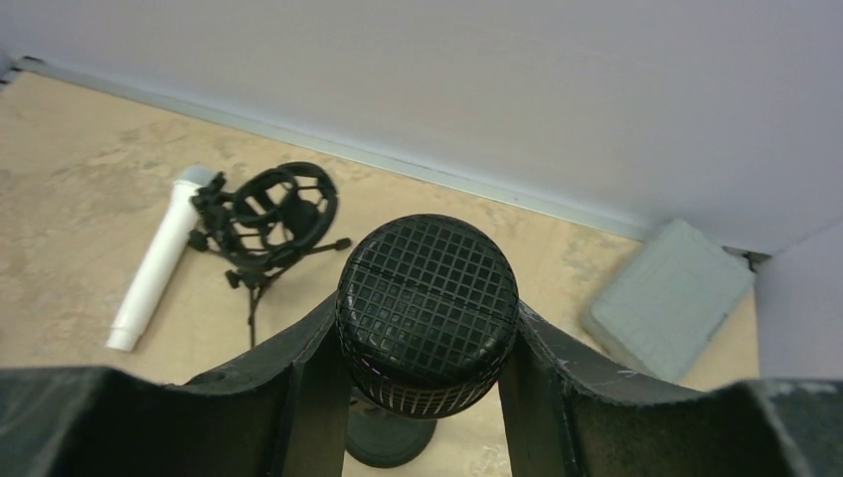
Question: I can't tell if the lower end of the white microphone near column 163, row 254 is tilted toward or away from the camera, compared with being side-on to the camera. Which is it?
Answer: Toward

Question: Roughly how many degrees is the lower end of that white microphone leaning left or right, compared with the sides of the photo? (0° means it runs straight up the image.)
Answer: 23° left

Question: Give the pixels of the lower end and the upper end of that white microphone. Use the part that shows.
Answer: column 122, row 350 and column 200, row 166

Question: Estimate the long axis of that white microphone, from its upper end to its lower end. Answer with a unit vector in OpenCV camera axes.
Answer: [-0.17, 0.91, -0.39]

